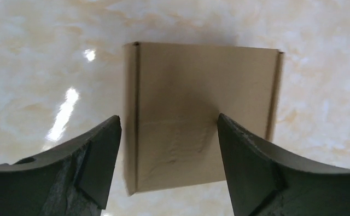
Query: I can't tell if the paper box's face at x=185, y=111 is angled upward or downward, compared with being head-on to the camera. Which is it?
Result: down
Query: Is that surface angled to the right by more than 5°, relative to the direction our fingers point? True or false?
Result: true
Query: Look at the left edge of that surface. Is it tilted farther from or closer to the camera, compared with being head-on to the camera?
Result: closer
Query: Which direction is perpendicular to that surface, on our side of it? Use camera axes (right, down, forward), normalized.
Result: x=0.28, y=0.31, z=-0.91
